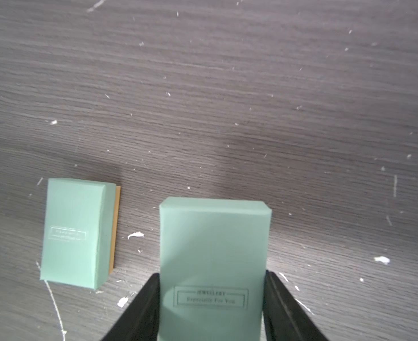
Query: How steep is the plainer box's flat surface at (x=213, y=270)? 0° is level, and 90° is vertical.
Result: 8°
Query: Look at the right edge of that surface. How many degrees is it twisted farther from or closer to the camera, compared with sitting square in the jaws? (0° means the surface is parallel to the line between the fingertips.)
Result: closer by 1°
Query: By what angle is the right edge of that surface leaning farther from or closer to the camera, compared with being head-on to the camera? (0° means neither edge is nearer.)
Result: closer by 3°
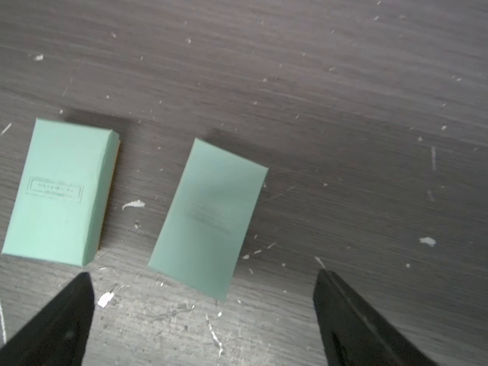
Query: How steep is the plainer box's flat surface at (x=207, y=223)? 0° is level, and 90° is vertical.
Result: 0°
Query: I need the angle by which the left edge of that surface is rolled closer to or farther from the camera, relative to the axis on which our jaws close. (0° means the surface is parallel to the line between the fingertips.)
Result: 0°
